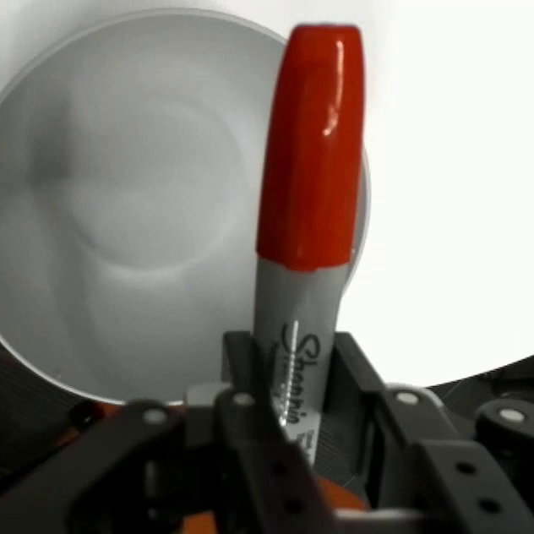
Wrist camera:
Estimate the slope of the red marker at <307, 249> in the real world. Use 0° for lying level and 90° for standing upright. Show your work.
Ends: upper <329, 25>; lower <288, 457>
Axis, lower to upper (right, down, forward): (0.06, -0.96, -0.28)
Up: (0.33, 0.44, -0.83)
Result: 10 deg
